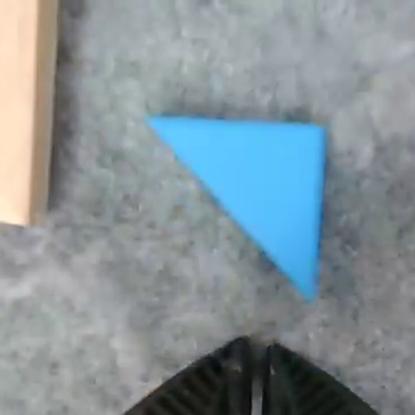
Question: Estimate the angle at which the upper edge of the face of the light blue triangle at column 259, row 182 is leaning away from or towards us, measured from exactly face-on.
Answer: 1 deg towards

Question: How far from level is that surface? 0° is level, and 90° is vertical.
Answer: 5 deg

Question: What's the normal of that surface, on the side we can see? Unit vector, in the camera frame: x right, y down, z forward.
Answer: x=-0.16, y=0.07, z=-0.98

